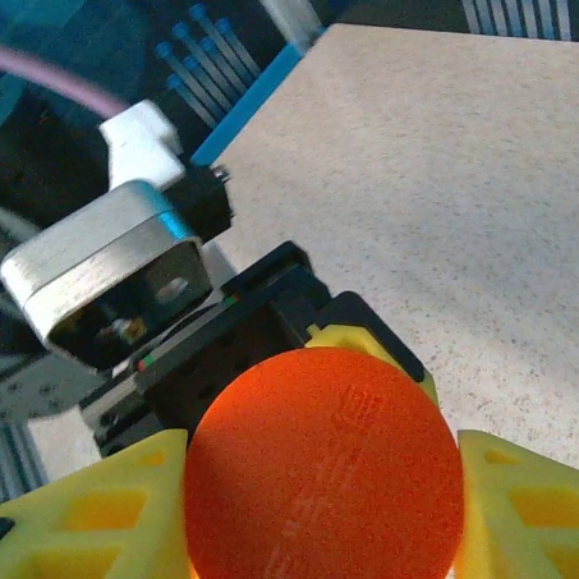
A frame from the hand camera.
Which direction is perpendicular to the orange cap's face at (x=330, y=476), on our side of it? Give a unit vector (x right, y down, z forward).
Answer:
(-0.05, -0.43, -0.90)
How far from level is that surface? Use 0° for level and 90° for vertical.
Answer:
30°
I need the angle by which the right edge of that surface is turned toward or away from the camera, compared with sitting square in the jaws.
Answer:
1° away
